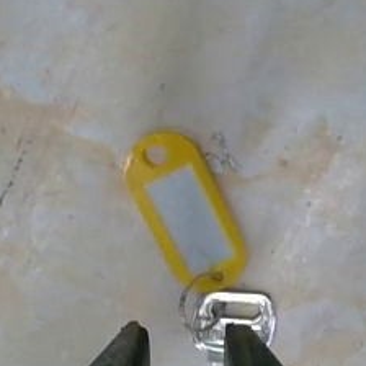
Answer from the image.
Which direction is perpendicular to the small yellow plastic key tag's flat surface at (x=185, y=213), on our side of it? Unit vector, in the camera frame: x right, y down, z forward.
x=-0.03, y=0.25, z=-0.97
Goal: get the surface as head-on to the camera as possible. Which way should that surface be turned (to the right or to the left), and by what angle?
Turn it 2° right.
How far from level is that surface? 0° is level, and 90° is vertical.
1°.
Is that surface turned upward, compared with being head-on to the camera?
No.
